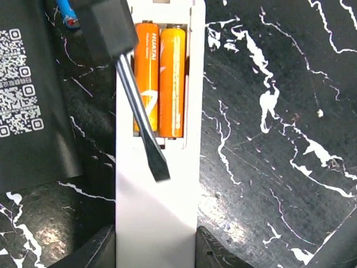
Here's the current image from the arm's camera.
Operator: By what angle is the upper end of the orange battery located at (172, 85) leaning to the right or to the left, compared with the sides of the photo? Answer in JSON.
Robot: {"direction": "right", "degrees": 3}
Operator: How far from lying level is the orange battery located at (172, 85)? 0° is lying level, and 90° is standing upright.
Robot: 2 degrees
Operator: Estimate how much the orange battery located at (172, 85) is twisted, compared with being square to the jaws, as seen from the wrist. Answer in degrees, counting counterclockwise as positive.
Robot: -2
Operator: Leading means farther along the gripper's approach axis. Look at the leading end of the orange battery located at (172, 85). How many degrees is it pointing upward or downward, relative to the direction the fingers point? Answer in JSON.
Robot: {"direction": "up", "degrees": 49}
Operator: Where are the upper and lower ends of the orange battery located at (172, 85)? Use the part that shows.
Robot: (175, 27) and (170, 137)
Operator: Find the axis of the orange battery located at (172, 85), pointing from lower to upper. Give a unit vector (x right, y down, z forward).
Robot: [0.04, -1.00, 0.05]
